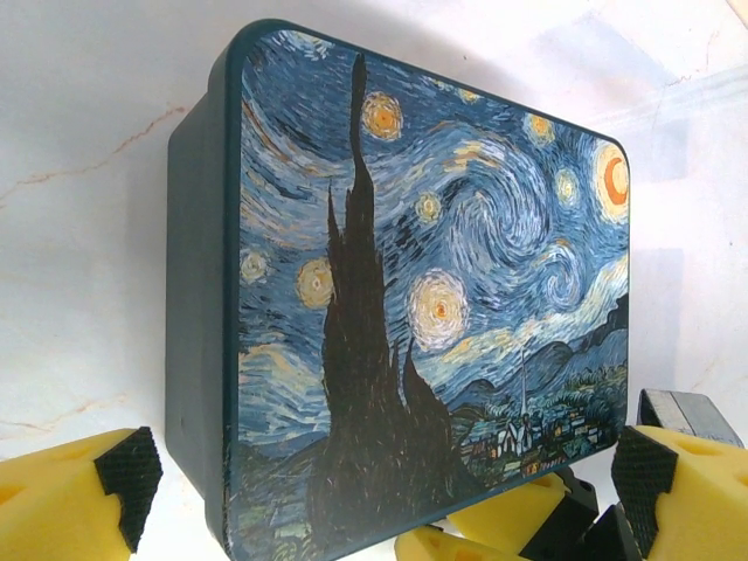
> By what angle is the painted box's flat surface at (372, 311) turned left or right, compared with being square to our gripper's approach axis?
right by 38°
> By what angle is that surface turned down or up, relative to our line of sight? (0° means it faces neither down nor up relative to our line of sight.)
down by 4°
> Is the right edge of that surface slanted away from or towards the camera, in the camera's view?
away
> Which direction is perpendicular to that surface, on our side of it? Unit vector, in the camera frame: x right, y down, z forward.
x=0.56, y=0.01, z=-0.83
